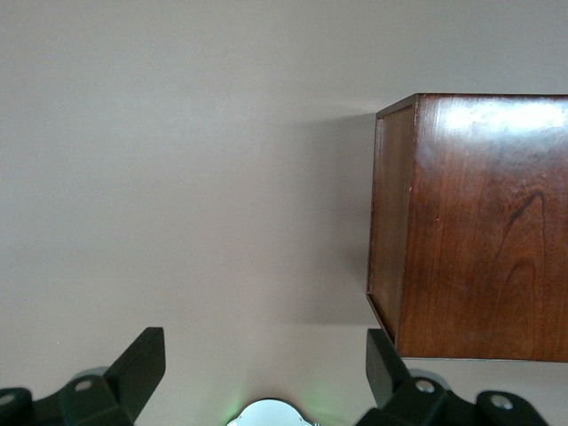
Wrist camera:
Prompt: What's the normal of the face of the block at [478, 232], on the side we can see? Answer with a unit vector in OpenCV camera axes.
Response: (-0.05, 0.16, -0.99)

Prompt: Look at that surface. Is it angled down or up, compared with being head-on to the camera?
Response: Down

